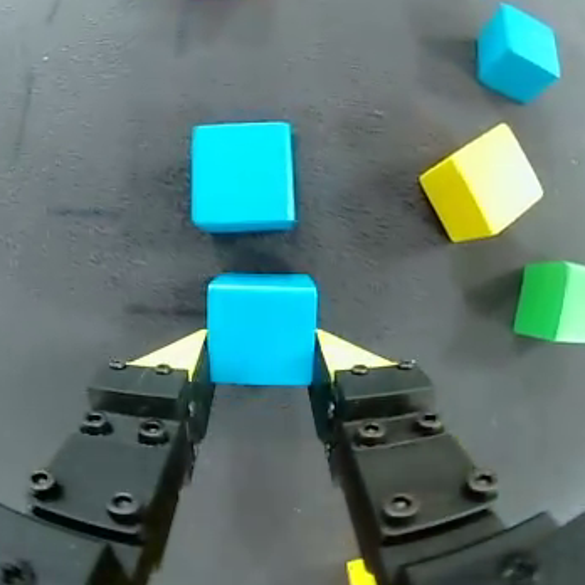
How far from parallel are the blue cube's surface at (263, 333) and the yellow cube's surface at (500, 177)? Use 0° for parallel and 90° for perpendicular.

4°

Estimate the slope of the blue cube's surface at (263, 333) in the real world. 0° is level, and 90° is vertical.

3°

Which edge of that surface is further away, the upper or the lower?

The lower edge

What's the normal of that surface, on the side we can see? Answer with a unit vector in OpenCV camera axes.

[0.06, 0.13, -0.99]

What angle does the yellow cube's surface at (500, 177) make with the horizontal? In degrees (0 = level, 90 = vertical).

1°

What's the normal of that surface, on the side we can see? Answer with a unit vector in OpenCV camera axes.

[0.03, 0.07, -1.00]

